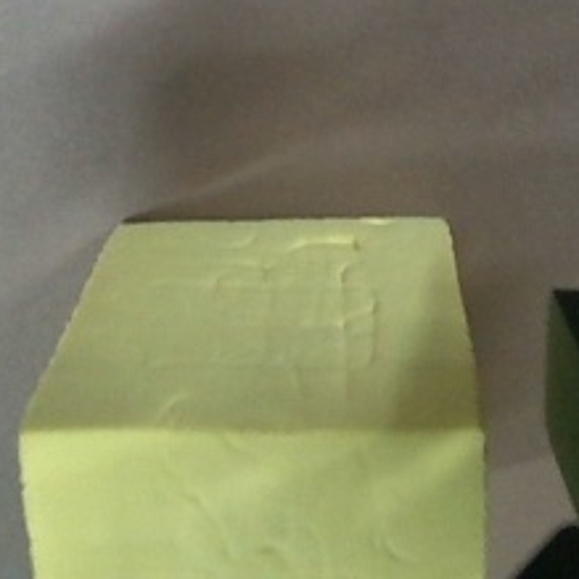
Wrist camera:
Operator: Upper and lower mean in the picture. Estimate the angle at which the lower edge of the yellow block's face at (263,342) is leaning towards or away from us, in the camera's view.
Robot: 54° towards.
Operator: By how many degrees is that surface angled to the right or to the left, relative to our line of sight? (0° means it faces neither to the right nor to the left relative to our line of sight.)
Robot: 4° left.
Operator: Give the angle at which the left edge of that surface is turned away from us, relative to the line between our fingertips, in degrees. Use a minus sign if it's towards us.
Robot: 0
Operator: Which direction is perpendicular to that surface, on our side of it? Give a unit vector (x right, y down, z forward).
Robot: [-0.03, -0.84, -0.55]
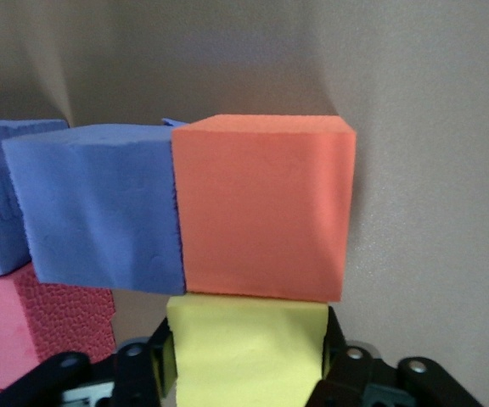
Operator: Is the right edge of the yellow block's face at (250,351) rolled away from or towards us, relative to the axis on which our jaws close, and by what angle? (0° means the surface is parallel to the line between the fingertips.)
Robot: 2° towards.
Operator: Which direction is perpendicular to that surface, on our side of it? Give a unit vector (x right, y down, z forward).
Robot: [-0.12, 0.24, -0.96]
